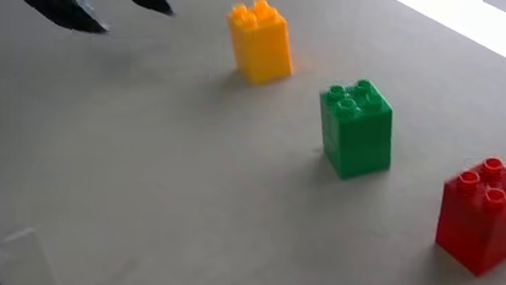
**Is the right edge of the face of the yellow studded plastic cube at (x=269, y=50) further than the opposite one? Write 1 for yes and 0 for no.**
1

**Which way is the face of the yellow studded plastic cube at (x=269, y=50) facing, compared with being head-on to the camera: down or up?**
down

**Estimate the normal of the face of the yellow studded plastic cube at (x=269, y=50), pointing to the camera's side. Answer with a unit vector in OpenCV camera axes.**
x=0.30, y=0.51, z=-0.81

